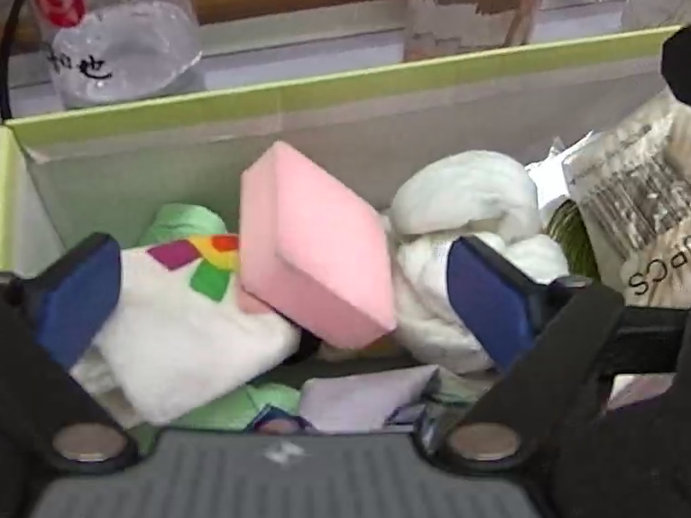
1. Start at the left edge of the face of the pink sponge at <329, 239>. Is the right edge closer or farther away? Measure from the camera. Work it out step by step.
Normal (right, down, forward): x=0.64, y=-0.47, z=-0.61
Result: Farther away.
